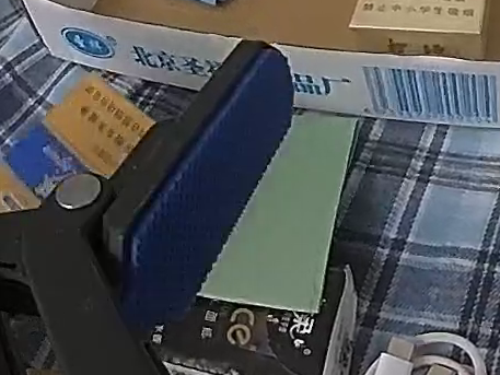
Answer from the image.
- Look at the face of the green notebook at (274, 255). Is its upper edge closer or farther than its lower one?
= Farther
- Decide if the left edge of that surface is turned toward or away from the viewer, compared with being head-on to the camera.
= Away
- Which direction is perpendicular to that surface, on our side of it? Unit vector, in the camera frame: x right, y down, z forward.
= [-0.25, -0.70, -0.67]
